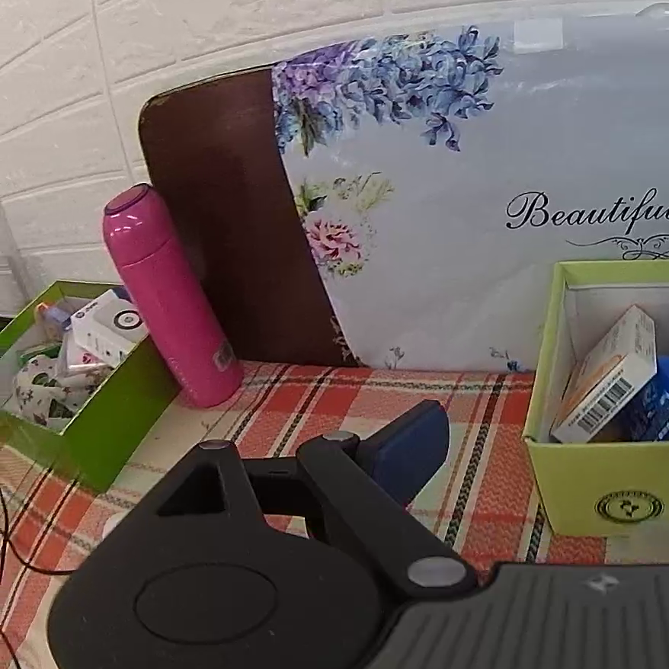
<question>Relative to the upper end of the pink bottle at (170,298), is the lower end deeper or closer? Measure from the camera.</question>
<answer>Deeper.</answer>
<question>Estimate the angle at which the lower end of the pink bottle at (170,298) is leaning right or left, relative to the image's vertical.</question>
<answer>Right by 24 deg.</answer>
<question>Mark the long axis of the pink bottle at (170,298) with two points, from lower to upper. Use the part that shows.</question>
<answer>(224,402) and (127,189)</answer>
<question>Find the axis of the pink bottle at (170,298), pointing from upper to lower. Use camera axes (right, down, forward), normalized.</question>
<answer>(0.31, 0.79, 0.54)</answer>
